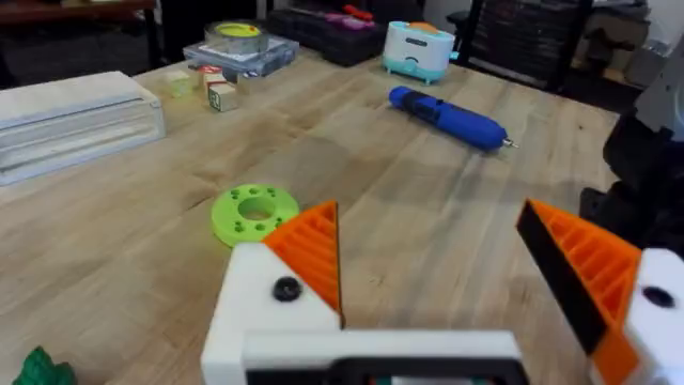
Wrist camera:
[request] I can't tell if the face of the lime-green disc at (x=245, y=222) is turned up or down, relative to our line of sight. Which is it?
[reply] up
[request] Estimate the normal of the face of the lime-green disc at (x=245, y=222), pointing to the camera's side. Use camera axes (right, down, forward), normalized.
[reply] (0.13, -0.79, -0.60)
